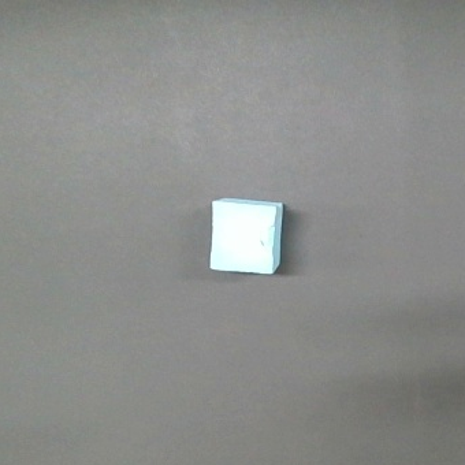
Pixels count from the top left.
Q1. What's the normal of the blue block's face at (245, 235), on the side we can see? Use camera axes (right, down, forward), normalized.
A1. [-0.20, 0.03, -0.98]

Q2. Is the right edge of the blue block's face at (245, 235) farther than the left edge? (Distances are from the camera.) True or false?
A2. False

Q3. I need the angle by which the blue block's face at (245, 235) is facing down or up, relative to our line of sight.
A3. Down by 2 deg

